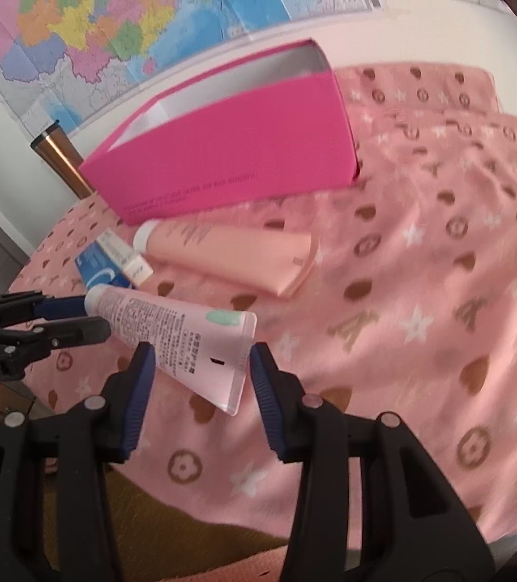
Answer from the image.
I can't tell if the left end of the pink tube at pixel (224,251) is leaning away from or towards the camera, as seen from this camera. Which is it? away
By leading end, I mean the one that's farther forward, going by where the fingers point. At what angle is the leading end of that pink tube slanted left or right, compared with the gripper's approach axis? left by 53 degrees
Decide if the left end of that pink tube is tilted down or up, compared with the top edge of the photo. up
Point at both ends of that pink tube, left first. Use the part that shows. (135,232) and (312,272)
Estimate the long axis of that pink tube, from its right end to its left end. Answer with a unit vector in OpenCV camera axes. [-0.89, -0.26, 0.37]
